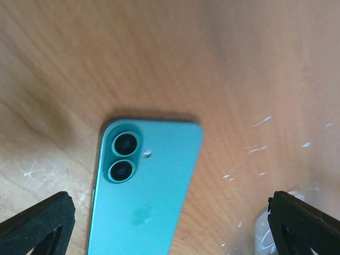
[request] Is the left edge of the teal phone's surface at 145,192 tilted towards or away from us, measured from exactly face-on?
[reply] Towards us
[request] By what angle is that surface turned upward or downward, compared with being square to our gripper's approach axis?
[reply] Downward by 2°
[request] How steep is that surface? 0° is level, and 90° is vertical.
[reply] 1°
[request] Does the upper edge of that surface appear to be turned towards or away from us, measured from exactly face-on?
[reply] Towards us
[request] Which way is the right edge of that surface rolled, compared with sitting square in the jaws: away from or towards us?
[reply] Away from us
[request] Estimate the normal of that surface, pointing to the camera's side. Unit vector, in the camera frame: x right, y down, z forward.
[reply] [0.48, 0.39, -0.79]
